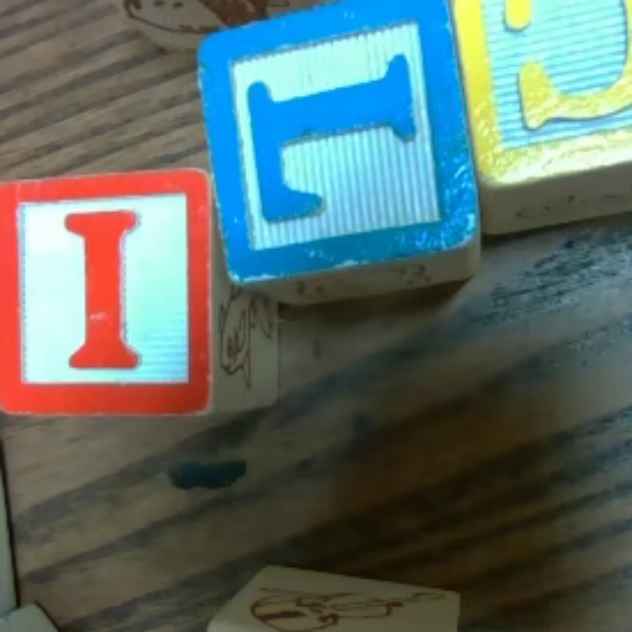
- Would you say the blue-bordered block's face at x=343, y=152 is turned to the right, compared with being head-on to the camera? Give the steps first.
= Normal (right, down, forward): [-0.20, -0.09, -0.98]
Result: no
